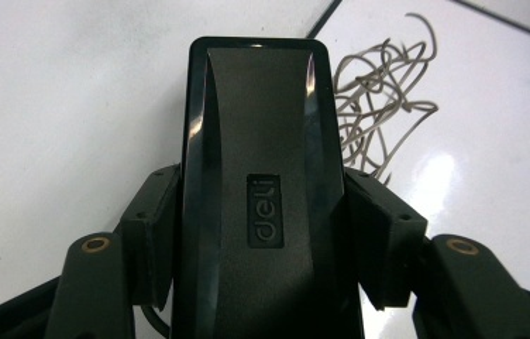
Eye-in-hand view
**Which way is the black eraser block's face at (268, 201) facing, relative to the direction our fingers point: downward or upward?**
Up.

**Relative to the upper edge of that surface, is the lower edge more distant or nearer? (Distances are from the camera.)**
Nearer.

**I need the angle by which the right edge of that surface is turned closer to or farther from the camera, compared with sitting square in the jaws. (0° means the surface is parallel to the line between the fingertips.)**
Farther by 2 degrees.

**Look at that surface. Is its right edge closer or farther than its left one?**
Farther.

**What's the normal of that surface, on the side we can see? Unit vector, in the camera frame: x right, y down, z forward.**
(0.14, -0.32, -0.94)

